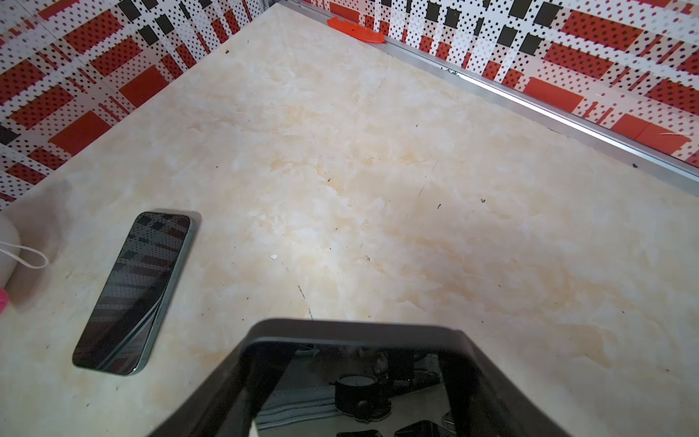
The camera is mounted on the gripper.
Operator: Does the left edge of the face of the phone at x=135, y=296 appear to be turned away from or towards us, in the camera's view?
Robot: away from us
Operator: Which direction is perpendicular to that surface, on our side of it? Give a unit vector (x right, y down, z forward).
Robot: (-0.09, -0.37, -0.92)
